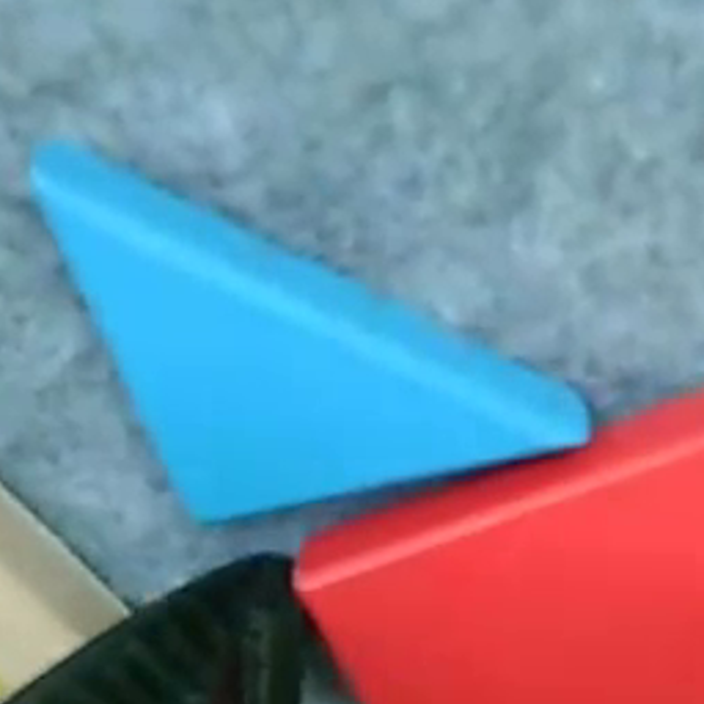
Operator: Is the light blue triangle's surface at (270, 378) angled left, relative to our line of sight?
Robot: yes
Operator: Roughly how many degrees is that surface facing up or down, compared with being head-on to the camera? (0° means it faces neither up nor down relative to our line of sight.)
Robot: down by 30 deg
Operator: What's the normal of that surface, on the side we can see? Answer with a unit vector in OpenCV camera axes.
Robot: x=-0.09, y=0.47, z=-0.88
